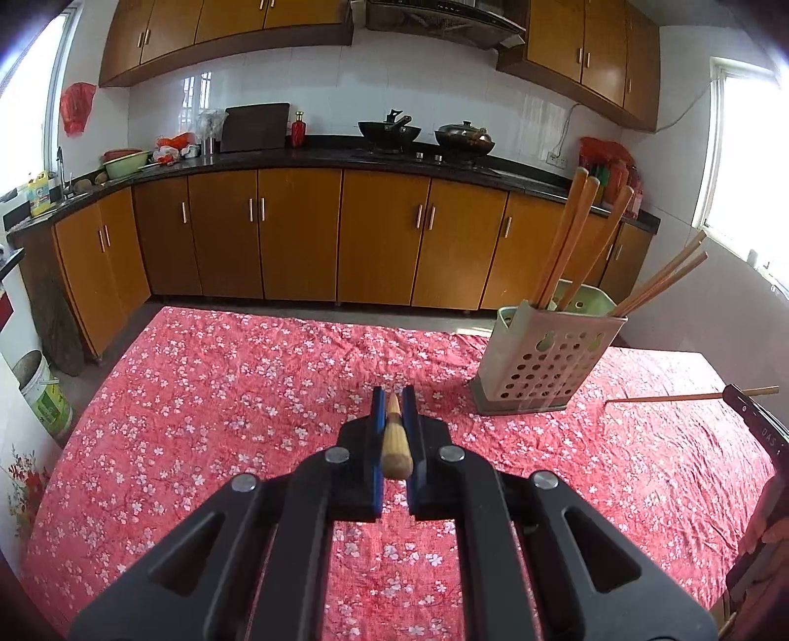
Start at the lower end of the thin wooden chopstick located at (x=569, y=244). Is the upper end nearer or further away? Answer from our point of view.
nearer
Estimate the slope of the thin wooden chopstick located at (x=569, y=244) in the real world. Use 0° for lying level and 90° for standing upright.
61°
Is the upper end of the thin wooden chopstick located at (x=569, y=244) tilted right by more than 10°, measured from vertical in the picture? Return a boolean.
true
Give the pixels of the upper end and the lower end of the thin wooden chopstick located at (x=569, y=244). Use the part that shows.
(x=594, y=177) and (x=539, y=309)
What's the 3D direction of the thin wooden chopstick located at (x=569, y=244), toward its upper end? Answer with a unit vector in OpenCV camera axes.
x=-0.12, y=-0.50, z=-0.86
